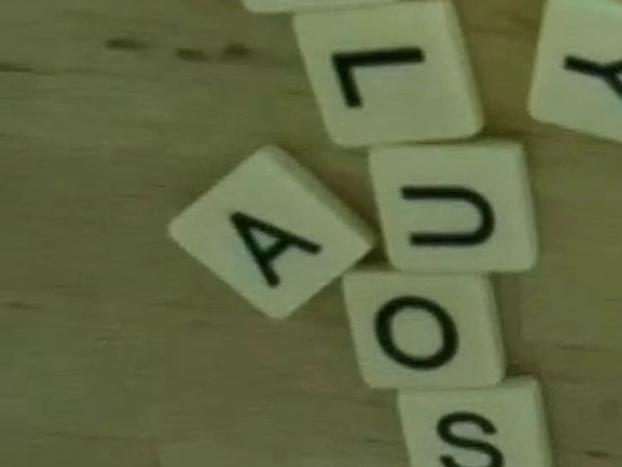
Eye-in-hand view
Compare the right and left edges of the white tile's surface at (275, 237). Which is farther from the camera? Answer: left
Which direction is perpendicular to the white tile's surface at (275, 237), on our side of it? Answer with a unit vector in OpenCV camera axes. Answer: [-0.44, 0.45, -0.78]
